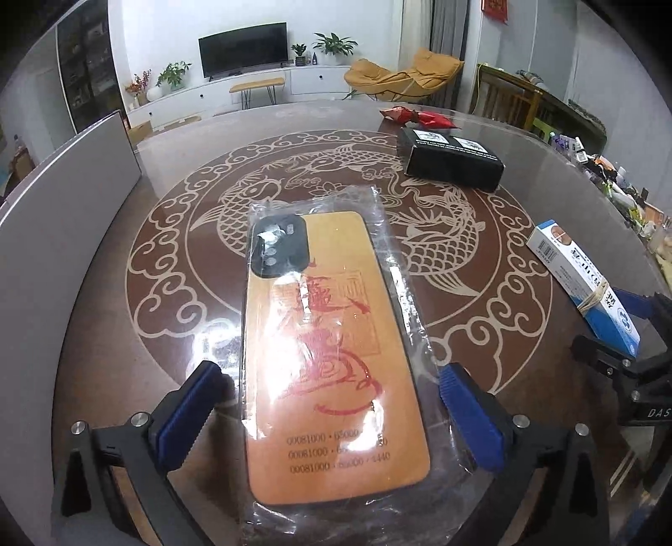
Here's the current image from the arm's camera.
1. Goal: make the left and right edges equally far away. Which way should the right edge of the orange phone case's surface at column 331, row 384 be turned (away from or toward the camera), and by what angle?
0°
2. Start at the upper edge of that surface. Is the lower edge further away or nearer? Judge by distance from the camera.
nearer
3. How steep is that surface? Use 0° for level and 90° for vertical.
0°
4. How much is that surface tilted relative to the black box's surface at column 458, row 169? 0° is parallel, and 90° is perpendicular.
84°
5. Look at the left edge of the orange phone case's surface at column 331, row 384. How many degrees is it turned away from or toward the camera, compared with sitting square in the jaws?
away from the camera by 1°
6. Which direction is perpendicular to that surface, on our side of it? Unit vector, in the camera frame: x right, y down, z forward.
[0.02, -0.63, -0.77]
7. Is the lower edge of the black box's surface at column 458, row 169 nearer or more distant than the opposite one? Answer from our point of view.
more distant
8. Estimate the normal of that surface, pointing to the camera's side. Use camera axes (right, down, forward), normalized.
[-0.02, 0.71, -0.71]
